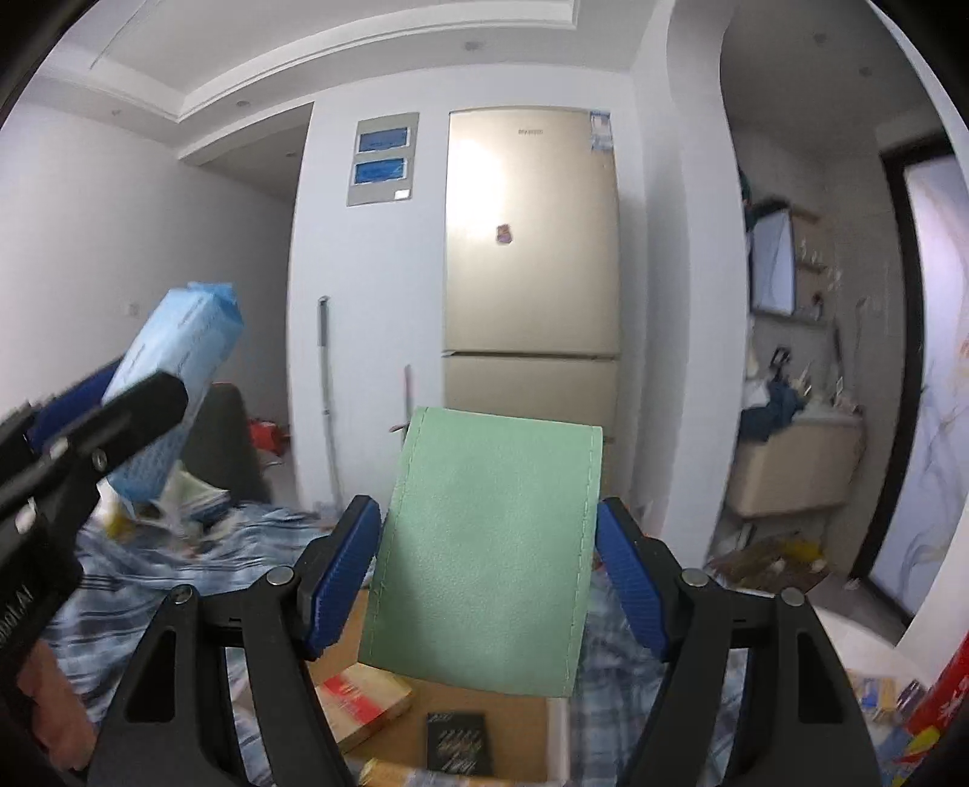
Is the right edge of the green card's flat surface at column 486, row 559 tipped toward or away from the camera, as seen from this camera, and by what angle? 0 deg.
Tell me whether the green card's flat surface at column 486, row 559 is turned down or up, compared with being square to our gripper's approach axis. Up.
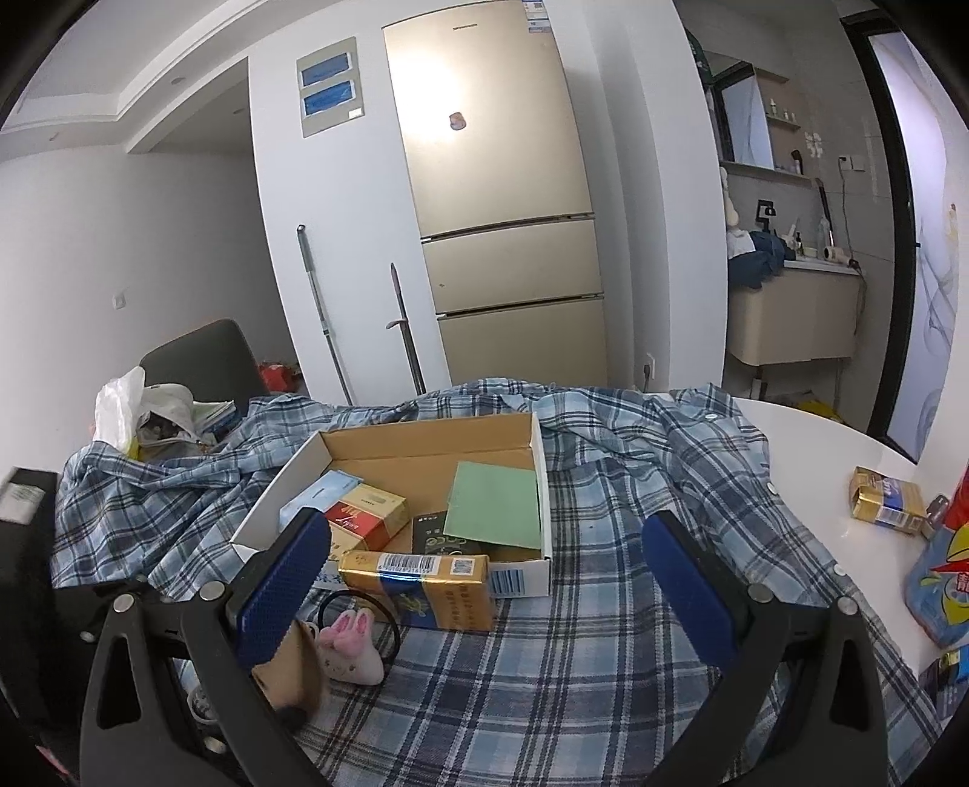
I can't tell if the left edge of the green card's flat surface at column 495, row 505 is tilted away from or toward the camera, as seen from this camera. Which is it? Toward.
